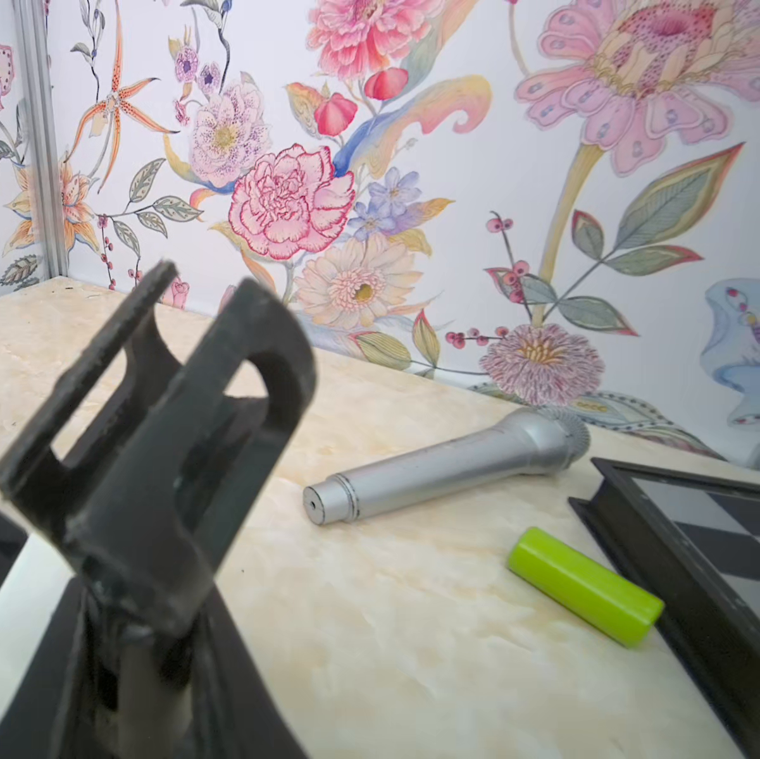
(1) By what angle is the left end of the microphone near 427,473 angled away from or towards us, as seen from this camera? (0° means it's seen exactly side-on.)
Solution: Towards by 43°
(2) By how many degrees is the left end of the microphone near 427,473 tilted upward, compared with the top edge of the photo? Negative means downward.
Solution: -17
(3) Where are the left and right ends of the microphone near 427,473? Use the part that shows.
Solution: 305,510 and 585,425
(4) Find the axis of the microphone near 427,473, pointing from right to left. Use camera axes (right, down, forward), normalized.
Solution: x=-0.75, y=0.20, z=-0.63
